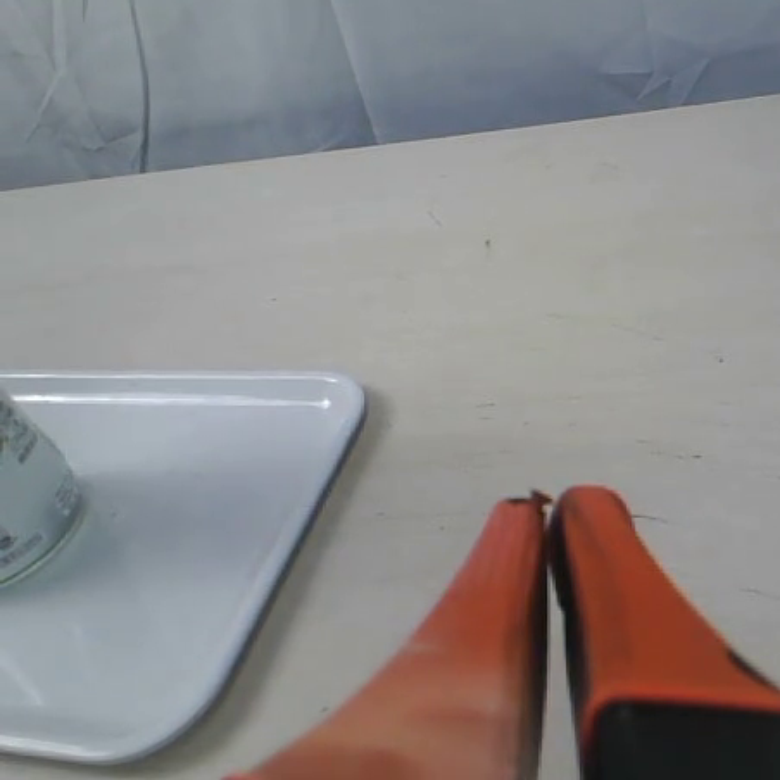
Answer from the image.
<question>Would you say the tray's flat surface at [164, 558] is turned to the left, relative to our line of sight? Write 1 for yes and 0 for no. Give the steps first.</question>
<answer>Normal (right, down, forward): [-0.25, -0.75, -0.62]
Result: 1</answer>
